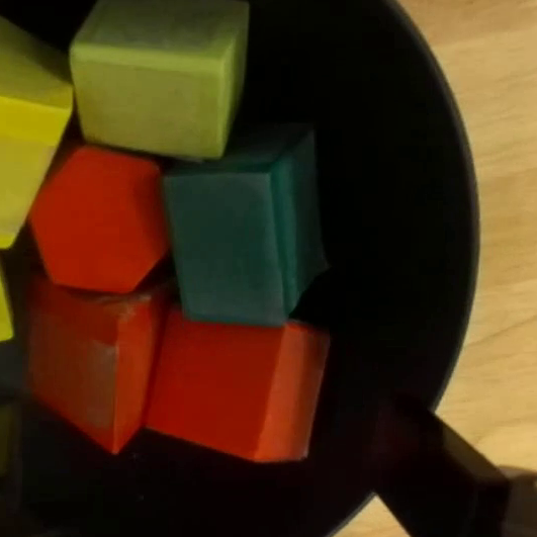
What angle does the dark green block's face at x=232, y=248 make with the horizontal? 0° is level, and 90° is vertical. 36 degrees
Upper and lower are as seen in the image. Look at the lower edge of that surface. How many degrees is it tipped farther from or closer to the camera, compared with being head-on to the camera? 26 degrees farther
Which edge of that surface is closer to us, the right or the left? Right
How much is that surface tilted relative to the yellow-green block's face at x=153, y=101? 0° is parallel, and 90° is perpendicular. 17 degrees
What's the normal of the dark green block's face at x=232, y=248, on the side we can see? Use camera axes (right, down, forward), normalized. (-0.26, 0.45, -0.86)
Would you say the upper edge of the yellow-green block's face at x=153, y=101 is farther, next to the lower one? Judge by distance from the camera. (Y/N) N
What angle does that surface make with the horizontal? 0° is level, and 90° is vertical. 39 degrees
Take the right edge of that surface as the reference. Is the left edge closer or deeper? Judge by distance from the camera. Deeper
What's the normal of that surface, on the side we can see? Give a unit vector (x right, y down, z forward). (-0.17, 0.69, -0.70)
